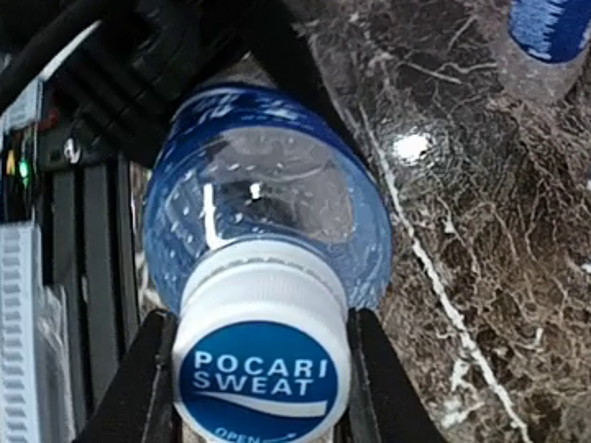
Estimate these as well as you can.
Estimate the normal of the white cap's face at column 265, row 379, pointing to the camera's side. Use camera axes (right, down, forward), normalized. x=0.04, y=0.28, z=-0.96
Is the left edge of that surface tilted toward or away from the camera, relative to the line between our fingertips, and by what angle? 1° away from the camera.
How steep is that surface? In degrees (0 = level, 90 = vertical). 32°.
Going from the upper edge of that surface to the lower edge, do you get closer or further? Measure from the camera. Further.
